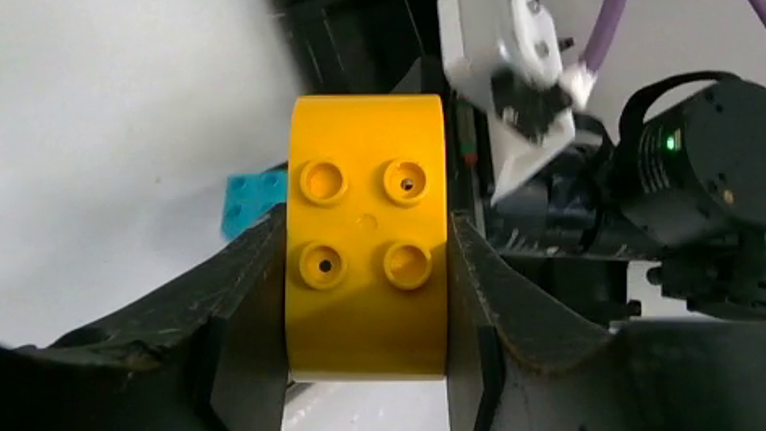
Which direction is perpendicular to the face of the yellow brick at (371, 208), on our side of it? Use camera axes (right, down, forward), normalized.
(-0.01, -0.15, -0.99)
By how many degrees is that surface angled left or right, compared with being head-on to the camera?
2 degrees left
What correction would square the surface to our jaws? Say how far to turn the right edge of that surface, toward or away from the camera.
0 degrees
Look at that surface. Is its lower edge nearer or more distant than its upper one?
Nearer
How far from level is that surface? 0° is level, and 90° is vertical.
46 degrees
